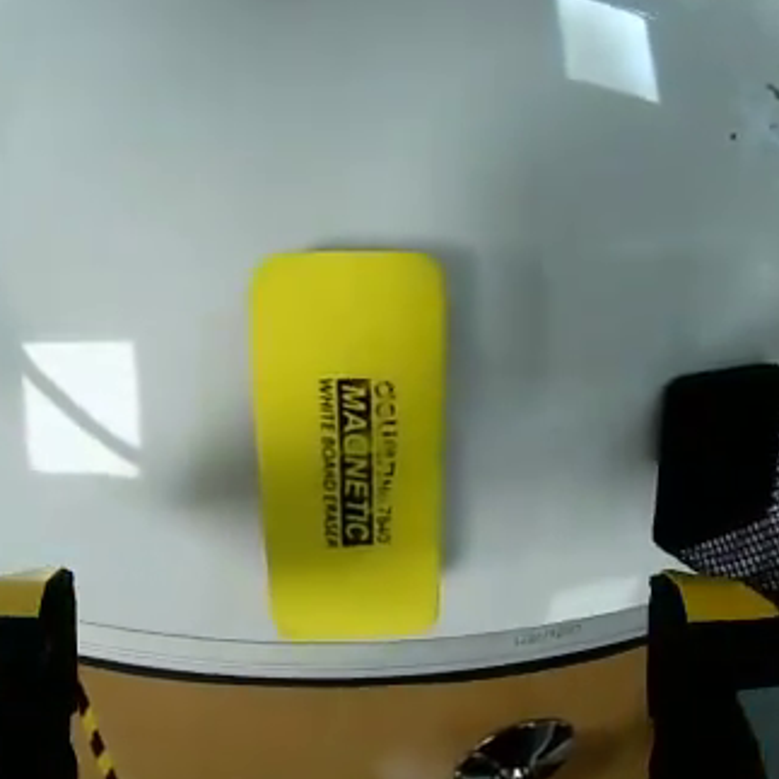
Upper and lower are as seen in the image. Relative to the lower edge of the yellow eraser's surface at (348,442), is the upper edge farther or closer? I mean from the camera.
Closer.
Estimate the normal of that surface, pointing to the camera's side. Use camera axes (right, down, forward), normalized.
[0.13, 0.13, -0.98]
